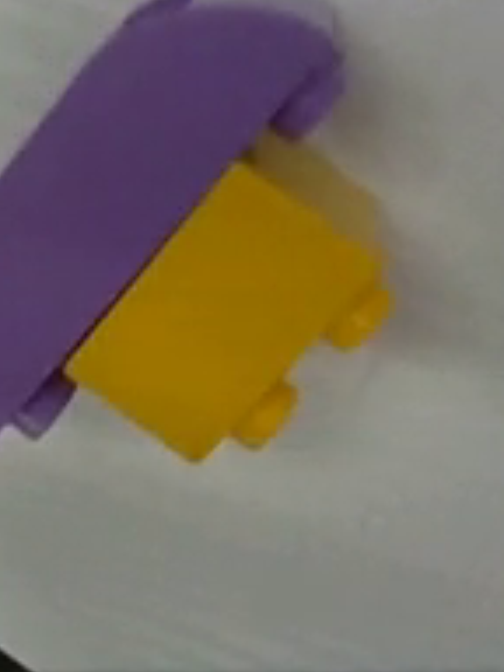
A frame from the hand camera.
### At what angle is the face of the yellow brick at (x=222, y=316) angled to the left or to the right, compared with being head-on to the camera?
3° right

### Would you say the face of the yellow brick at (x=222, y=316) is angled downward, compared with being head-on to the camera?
yes

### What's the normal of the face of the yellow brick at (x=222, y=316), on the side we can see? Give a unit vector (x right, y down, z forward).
[0.07, 0.38, -0.92]

